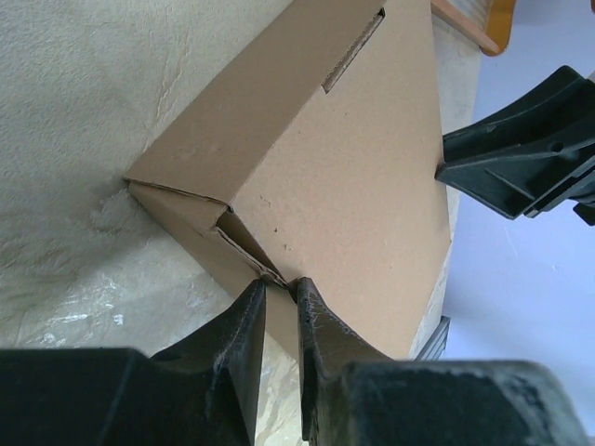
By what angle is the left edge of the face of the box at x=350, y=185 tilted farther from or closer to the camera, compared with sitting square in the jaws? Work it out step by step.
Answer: Normal (right, down, forward): (0.80, 0.18, -0.57)
Line between the fingertips: (1.00, 0.00, 0.00)
Result: closer by 53 deg
